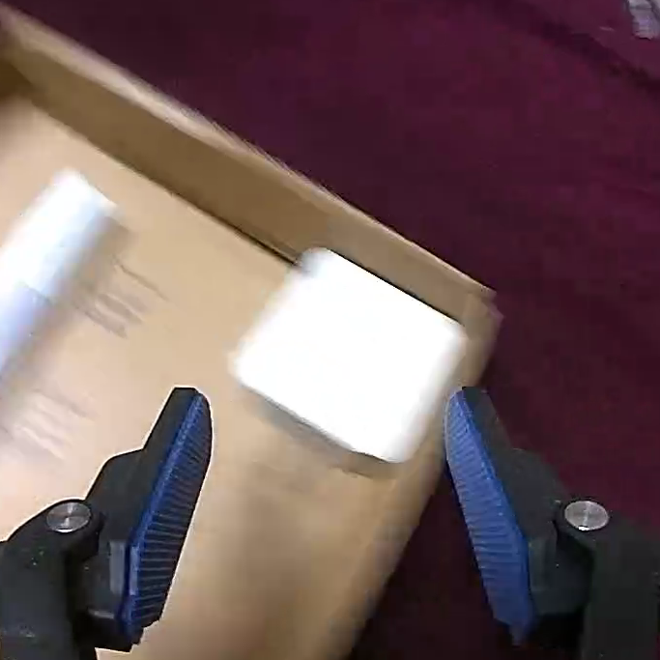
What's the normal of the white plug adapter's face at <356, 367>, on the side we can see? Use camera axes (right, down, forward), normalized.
(0.14, -0.38, -0.92)
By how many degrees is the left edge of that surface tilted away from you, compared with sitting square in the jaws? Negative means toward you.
-8
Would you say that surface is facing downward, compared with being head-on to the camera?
no
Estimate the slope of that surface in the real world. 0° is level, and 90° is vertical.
2 deg
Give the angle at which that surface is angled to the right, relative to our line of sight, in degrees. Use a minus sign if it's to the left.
11
